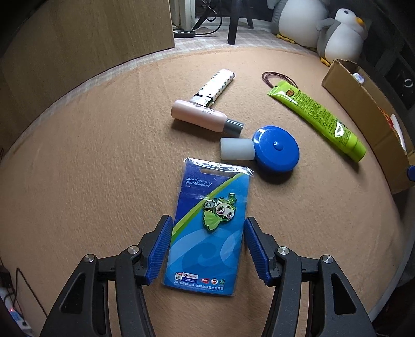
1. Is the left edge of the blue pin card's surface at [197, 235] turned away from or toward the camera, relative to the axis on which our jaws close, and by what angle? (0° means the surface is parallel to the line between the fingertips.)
0°
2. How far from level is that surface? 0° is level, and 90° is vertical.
0°
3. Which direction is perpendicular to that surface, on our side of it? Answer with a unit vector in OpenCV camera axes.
(0.02, -0.38, -0.92)
